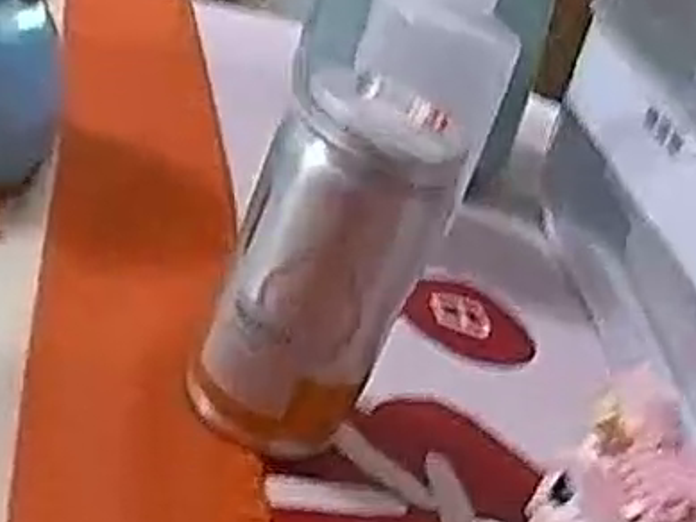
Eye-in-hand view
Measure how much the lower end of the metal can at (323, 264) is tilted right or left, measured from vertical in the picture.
left by 24°
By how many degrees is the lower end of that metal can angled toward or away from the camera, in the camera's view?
away from the camera by 24°
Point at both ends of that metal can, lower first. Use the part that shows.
(240, 442) and (402, 85)
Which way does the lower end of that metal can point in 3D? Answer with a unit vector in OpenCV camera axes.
x=-0.41, y=0.83, z=0.38
